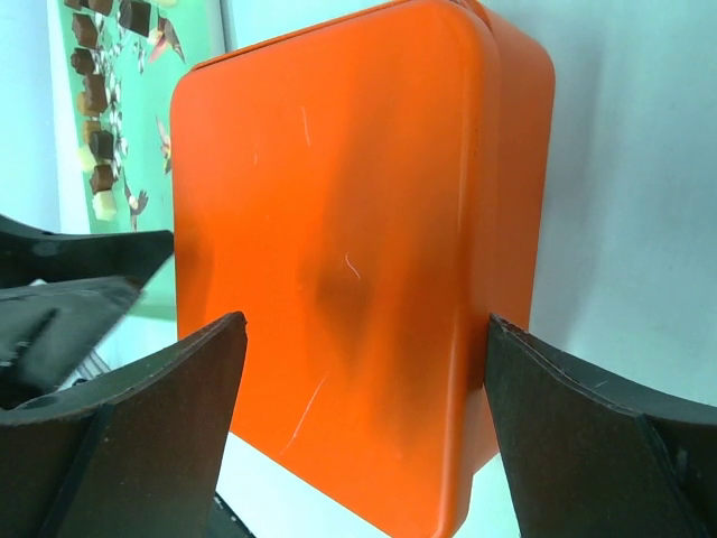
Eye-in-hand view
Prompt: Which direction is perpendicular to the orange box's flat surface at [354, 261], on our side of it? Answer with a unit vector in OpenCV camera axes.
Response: x=-0.67, y=0.12, z=-0.73

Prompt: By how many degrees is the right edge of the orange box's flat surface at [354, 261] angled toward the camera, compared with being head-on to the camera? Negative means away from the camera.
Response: 43

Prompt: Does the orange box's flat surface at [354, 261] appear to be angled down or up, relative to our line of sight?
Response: Down

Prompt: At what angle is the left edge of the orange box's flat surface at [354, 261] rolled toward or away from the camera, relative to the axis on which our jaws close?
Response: 41° away

